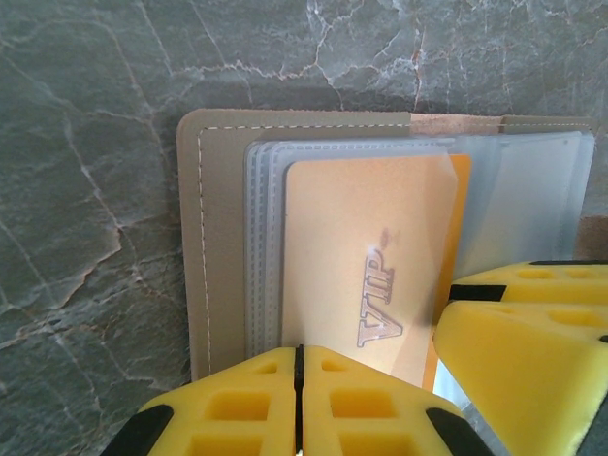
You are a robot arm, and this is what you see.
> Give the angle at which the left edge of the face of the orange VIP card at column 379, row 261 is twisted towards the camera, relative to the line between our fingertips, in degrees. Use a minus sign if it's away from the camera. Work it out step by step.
Normal (right, down, forward): [0.44, 0.25, -0.86]
Line between the fingertips: [1.00, -0.02, 0.00]
Result: 26
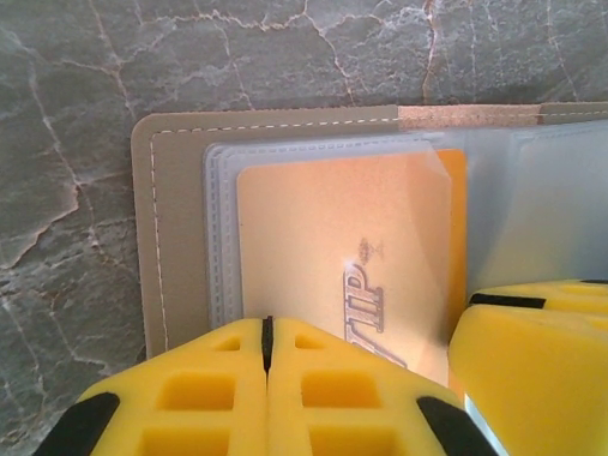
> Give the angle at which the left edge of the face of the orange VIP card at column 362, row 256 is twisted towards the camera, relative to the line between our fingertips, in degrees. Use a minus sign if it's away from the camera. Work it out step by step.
Normal (right, down, forward): [0.41, 0.21, -0.89]
Line between the fingertips: [1.00, -0.02, 0.06]
Result: 20
